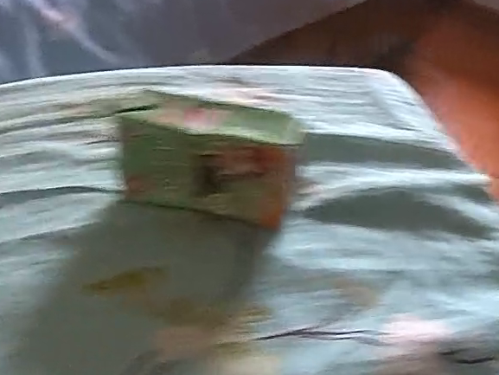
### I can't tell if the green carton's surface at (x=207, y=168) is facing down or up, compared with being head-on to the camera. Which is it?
down

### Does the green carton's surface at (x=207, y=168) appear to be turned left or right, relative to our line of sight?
left

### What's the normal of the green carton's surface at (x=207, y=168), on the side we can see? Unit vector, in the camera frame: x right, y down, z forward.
x=-0.28, y=0.50, z=-0.82

